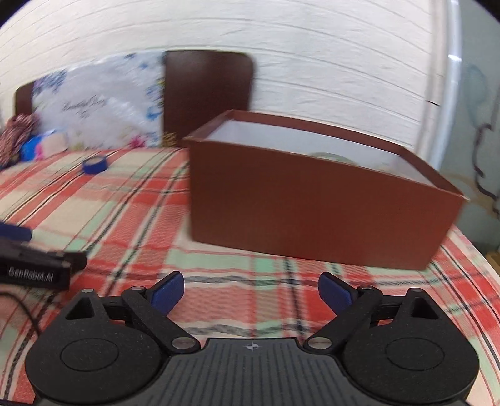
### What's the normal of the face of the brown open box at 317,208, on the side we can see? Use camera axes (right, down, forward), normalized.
[-0.14, 0.52, -0.84]

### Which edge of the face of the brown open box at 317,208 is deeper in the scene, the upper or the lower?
Lower

